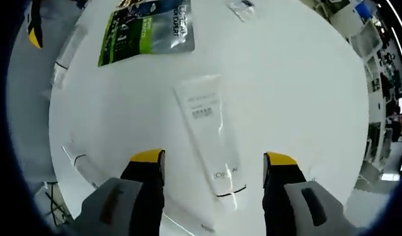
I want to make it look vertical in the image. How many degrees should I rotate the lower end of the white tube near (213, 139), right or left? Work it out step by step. Ends: lower (235, 199); upper (193, 78)
Result: turn it 19° left
